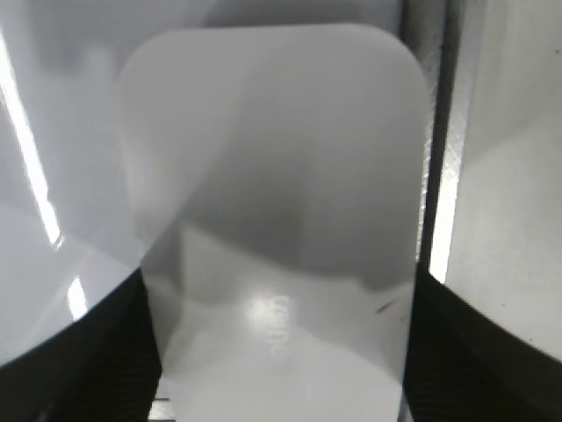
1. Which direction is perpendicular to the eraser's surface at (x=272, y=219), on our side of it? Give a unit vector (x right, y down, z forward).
(-0.04, 0.39, -0.92)
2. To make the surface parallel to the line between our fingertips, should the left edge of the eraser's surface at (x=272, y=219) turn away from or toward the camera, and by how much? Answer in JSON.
{"turn": "toward", "degrees": 4}
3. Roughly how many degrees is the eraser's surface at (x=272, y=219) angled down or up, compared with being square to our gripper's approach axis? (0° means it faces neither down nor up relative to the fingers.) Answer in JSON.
{"direction": "up", "degrees": 3}
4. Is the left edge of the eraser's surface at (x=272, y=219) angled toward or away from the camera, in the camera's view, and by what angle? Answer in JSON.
{"direction": "away", "degrees": 4}
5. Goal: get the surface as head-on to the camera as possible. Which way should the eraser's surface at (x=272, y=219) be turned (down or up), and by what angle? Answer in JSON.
{"turn": "up", "degrees": 24}
